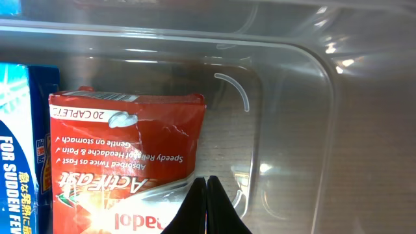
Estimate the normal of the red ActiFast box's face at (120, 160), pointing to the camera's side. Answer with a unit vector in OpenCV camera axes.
(0.04, 0.11, -0.99)
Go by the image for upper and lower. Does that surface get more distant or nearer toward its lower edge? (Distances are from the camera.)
more distant
